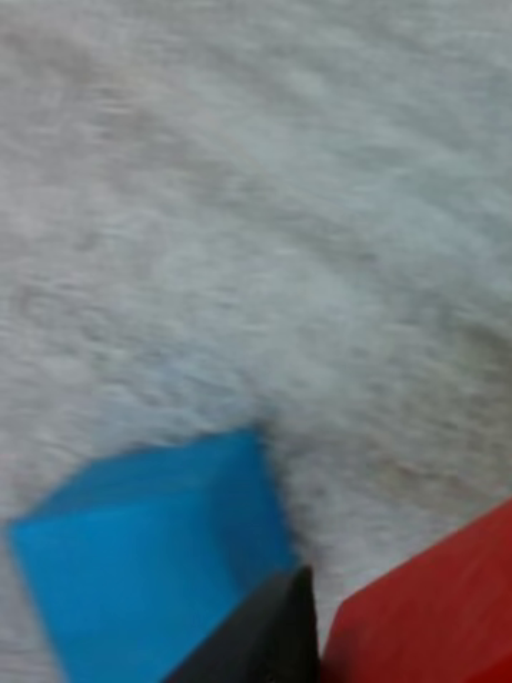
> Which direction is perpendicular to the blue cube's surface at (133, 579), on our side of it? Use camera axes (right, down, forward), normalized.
x=-0.14, y=0.18, z=-0.97
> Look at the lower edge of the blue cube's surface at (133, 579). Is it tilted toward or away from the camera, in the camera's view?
away from the camera
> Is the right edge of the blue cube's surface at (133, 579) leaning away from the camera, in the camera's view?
nope
